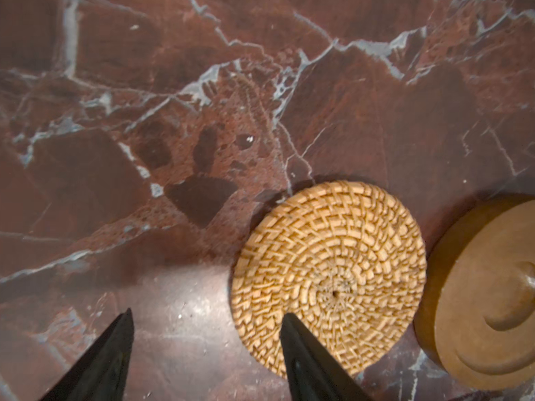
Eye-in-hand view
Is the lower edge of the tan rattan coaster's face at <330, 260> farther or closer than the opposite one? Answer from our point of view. Farther
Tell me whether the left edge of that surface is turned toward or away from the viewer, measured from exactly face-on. Toward
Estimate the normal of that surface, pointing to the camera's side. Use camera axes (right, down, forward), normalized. [0.38, 0.20, -0.90]
